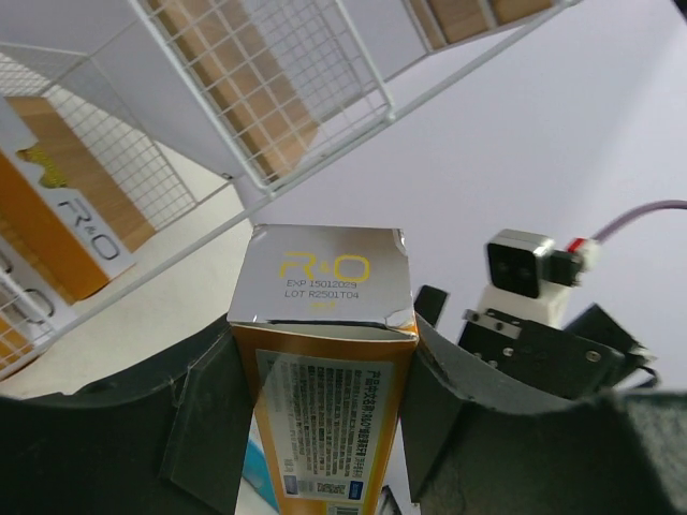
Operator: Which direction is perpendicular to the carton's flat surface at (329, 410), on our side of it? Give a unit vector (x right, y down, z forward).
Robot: (-0.08, 0.61, -0.79)
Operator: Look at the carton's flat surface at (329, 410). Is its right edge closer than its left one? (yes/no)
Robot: Yes.
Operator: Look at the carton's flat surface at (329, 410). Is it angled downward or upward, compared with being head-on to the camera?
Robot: Down.
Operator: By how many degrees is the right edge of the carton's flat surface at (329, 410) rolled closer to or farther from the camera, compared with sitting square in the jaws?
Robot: 4° closer.
